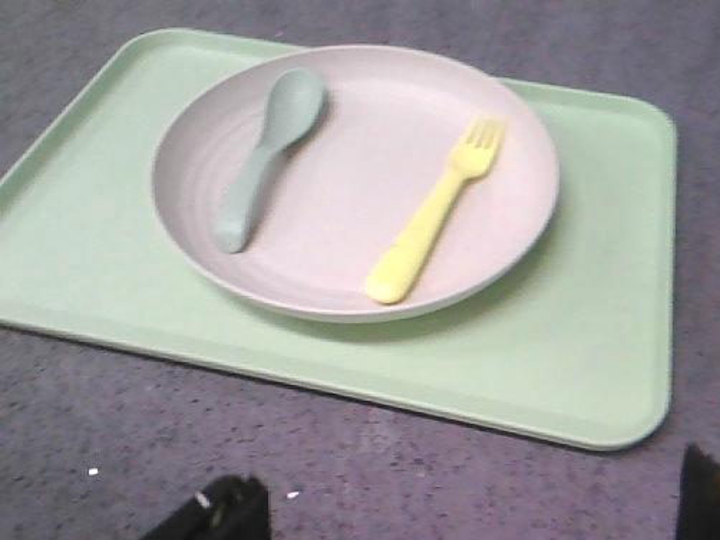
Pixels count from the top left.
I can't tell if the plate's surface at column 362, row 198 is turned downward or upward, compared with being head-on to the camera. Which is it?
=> Up.
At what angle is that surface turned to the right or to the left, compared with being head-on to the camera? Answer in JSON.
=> {"direction": "left", "degrees": 5}
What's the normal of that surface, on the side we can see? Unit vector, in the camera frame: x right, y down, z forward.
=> x=-0.07, y=-0.66, z=-0.75
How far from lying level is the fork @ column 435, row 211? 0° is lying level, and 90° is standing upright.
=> 3°.
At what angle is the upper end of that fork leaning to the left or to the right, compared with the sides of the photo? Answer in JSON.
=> {"direction": "right", "degrees": 33}
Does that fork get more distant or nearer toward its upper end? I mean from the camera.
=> More distant.
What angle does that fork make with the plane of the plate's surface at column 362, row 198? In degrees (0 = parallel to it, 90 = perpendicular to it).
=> 3°.
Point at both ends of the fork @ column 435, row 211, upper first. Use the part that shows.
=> column 495, row 116 and column 377, row 301
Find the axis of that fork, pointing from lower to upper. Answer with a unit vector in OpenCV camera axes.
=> x=0.45, y=-0.65, z=0.61
